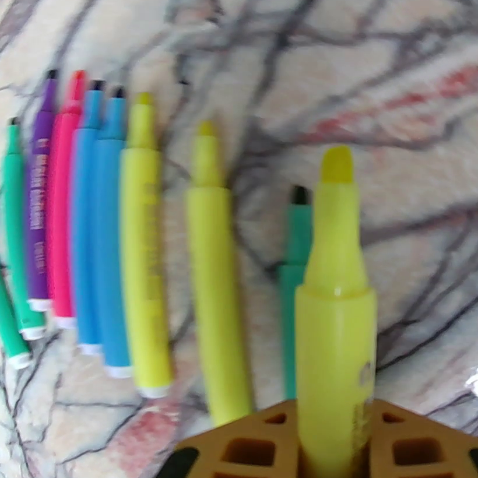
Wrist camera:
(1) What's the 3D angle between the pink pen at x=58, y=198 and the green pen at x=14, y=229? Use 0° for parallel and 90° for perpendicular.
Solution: 11°
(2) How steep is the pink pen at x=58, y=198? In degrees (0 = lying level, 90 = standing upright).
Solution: 1°
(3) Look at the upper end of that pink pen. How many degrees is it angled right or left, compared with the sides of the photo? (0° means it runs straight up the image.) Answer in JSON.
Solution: {"direction": "right", "degrees": 3}
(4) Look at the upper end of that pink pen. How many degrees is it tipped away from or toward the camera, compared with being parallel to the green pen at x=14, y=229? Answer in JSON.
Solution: {"direction": "toward", "degrees": 10}
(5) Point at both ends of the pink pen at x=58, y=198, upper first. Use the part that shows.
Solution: x=75, y=69 and x=63, y=328
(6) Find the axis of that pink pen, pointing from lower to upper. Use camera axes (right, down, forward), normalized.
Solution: (-0.03, -1.00, 0.05)
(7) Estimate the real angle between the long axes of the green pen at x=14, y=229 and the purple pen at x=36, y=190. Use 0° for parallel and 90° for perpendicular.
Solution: 10°
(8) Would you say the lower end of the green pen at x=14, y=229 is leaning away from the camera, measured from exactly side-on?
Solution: no
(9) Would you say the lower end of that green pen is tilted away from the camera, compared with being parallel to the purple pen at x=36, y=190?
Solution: no
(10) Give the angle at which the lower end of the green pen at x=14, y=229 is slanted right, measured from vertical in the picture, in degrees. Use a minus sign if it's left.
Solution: 2
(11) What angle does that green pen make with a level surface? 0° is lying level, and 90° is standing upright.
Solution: 4°
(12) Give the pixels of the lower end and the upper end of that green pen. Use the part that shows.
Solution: x=28, y=340 and x=18, y=118
